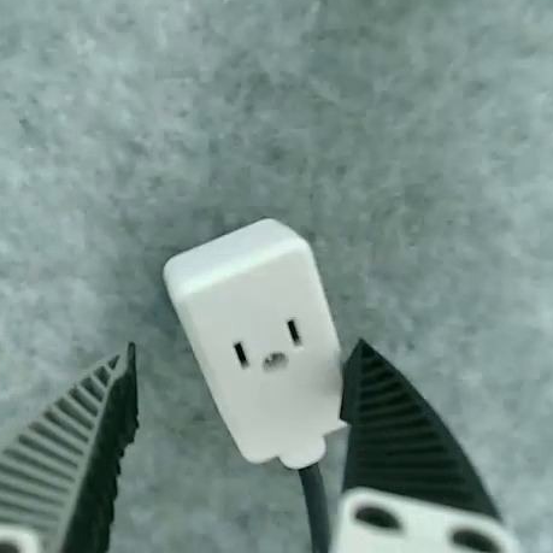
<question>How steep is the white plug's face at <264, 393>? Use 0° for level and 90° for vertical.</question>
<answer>9 degrees</answer>
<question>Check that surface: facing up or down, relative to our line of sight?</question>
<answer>Down</answer>
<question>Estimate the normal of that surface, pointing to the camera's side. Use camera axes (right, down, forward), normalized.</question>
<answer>[0.25, 0.38, -0.89]</answer>
